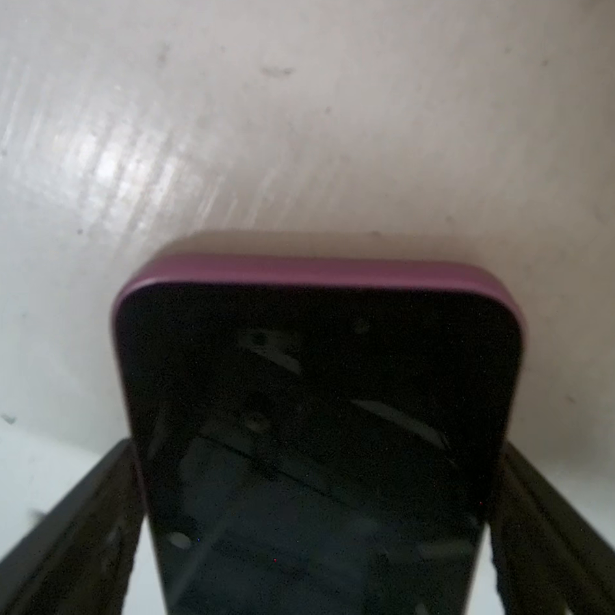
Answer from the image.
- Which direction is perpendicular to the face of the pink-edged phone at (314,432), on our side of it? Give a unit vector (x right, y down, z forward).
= [-0.01, 0.53, -0.85]
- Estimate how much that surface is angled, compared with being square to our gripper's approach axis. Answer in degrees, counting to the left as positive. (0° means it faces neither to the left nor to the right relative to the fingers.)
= 0
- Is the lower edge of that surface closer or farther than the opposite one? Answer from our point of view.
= farther
